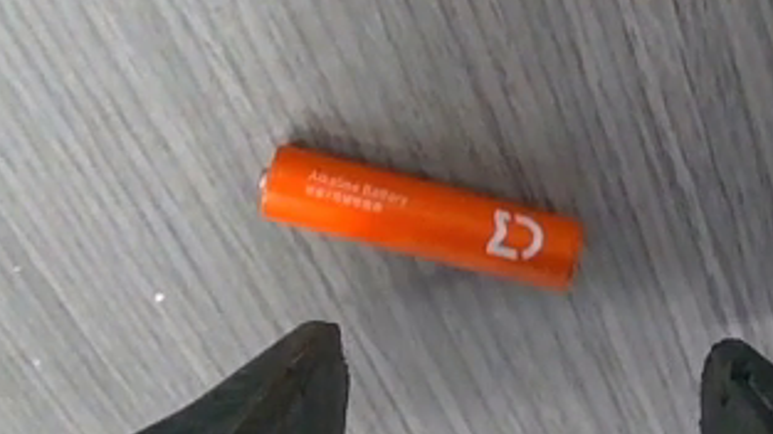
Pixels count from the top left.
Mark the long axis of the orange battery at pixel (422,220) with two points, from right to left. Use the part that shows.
(578,259) and (261,181)

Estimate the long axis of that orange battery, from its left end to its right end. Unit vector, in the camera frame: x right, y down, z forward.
x=0.97, y=0.24, z=-0.04

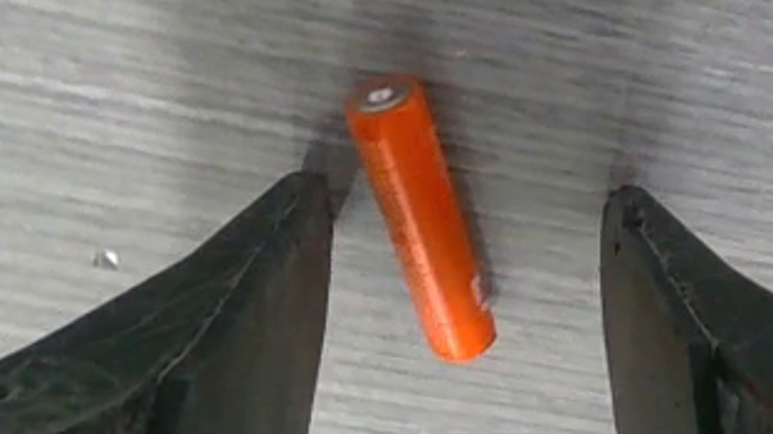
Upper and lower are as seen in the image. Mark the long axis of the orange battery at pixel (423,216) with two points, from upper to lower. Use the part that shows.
(379,77) and (469,359)

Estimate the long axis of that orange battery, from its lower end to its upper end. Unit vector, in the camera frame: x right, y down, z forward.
x=-0.28, y=-0.81, z=-0.51

